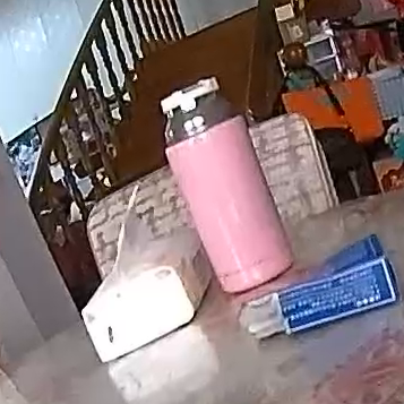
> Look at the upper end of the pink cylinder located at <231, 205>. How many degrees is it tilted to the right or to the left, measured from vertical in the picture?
Left by 19 deg
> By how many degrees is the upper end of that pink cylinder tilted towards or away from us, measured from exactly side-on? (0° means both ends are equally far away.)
Towards by 6 deg
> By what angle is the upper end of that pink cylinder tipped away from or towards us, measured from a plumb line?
Away by 1 deg
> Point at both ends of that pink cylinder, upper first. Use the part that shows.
<206, 127> and <258, 284>
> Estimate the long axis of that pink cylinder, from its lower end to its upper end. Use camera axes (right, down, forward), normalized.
(-0.36, -0.93, -0.08)
